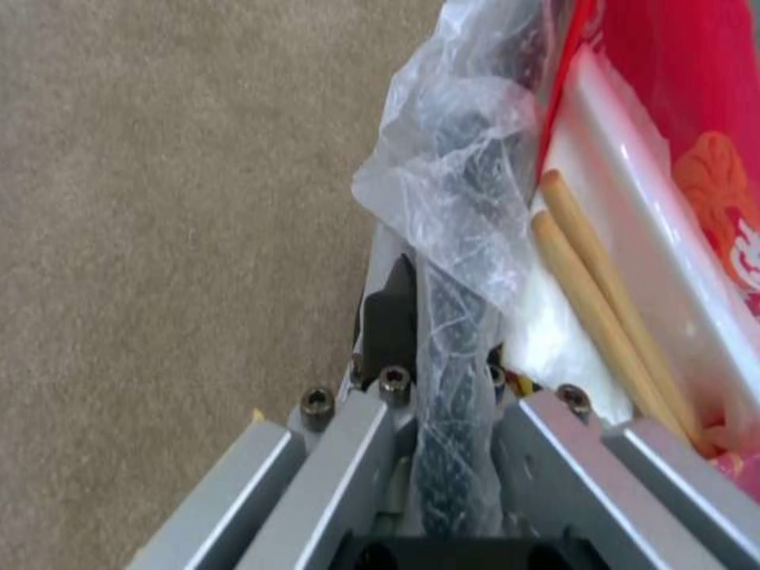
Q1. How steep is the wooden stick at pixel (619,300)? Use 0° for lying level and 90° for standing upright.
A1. 8°

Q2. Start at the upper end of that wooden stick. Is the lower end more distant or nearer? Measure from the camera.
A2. More distant

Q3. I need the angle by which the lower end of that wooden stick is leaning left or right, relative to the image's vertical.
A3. 30° right

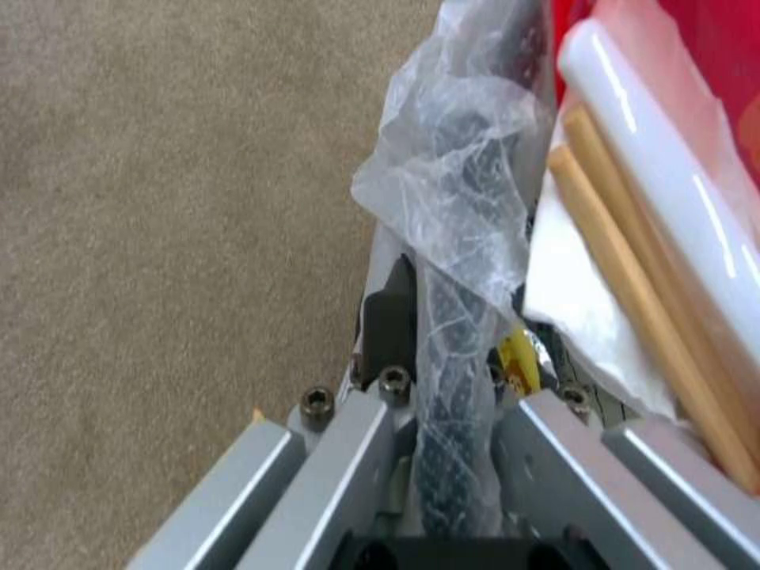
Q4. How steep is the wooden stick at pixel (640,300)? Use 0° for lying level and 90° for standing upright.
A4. 2°

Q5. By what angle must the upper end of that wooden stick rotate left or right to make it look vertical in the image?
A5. Turn it 30° right

